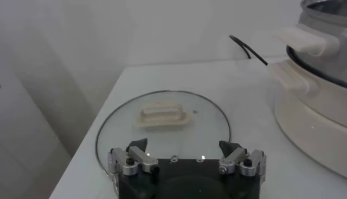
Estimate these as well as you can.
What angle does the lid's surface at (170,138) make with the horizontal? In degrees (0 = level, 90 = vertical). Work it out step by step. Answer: Normal (right, down, forward): [-0.09, -0.79, -0.60]
Up: [-0.07, -0.80, -0.59]
Result: 1°
